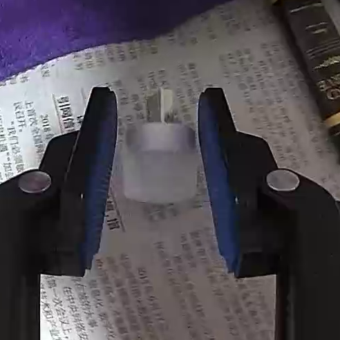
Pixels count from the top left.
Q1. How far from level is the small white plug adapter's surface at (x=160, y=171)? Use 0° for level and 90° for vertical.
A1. 32°

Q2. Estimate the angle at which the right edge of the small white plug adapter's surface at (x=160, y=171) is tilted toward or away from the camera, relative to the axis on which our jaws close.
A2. away from the camera by 3°

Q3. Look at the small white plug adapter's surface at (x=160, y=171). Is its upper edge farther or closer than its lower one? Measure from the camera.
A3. closer

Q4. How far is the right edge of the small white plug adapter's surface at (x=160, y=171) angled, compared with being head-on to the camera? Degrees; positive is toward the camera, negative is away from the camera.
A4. -4

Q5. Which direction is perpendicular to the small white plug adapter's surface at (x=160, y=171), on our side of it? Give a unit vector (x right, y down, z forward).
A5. [0.09, 0.42, -0.90]

